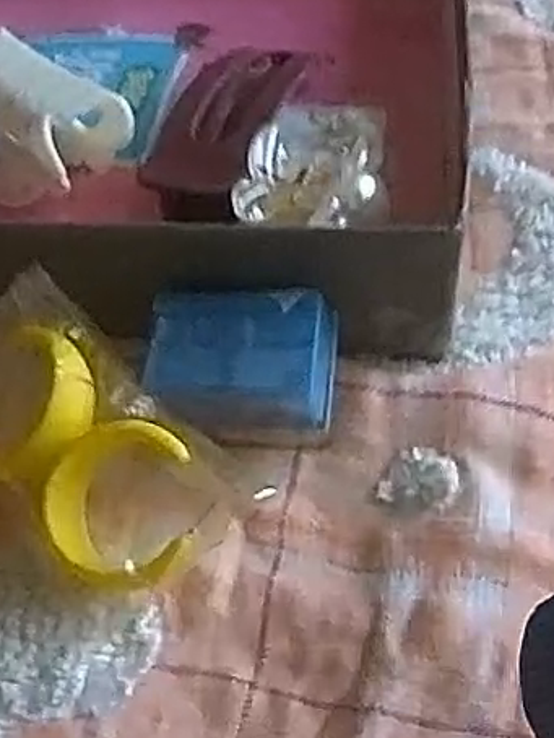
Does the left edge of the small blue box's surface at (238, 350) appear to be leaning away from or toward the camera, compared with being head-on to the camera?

Away.

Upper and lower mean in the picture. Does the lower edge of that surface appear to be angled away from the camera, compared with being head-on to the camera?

Nope.

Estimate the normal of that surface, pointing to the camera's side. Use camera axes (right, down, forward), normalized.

[-0.14, -0.46, -0.88]

